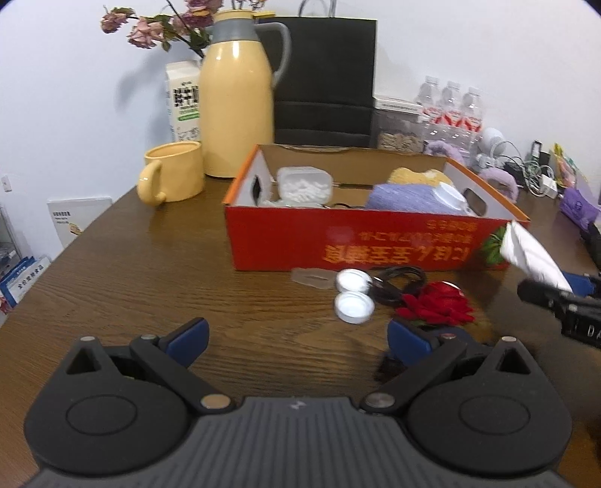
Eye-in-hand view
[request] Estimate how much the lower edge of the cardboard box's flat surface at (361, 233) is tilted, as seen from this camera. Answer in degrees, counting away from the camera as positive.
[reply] 35
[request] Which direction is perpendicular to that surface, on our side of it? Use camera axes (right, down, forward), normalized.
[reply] x=0.01, y=0.60, z=-0.80
